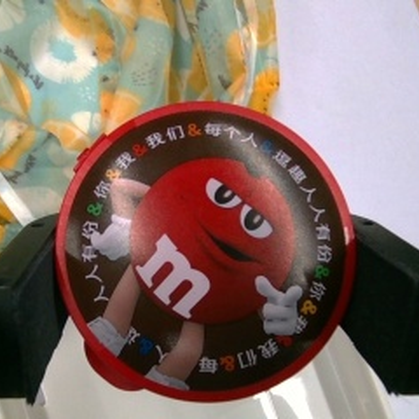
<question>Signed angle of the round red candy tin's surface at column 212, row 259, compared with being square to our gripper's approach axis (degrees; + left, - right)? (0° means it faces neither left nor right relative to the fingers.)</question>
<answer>0</answer>
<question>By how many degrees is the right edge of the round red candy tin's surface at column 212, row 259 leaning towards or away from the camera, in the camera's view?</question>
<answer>8 degrees away</answer>
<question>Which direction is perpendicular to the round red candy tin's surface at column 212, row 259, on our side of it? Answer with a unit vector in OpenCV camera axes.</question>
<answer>(0.13, -0.03, -0.99)</answer>
